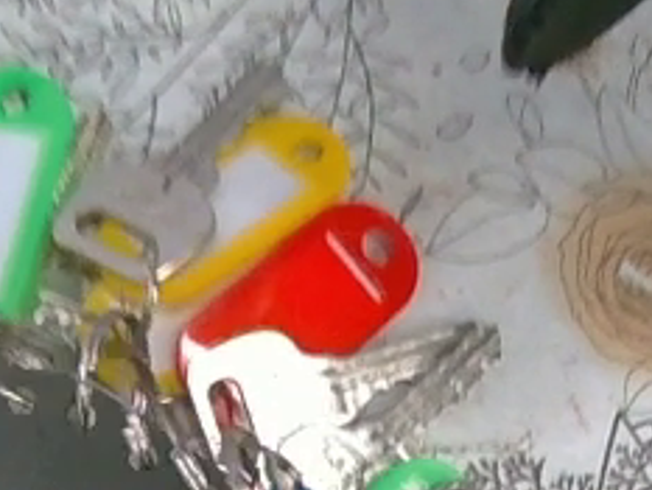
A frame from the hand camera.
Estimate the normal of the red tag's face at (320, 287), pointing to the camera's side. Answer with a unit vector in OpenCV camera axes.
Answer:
(0.24, -0.37, -0.89)
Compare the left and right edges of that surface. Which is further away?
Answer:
Right.
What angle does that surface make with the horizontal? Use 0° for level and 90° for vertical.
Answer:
7°.
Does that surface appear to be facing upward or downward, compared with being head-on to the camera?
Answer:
Up.
